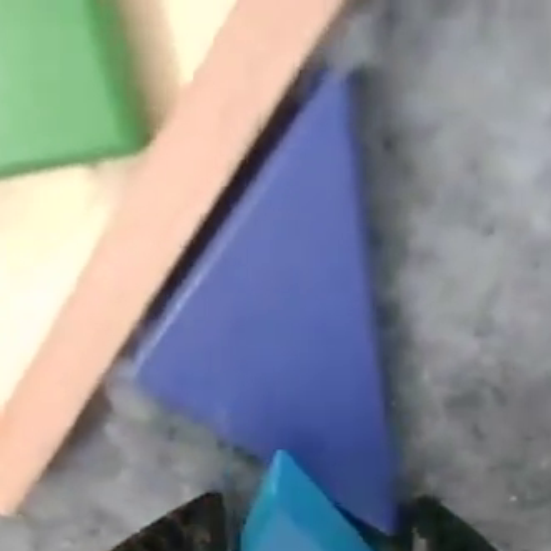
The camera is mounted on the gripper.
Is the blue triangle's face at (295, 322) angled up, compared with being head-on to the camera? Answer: No
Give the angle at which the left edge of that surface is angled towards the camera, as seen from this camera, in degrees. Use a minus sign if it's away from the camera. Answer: -1
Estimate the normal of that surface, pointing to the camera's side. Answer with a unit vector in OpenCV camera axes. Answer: [-0.04, 0.35, -0.94]
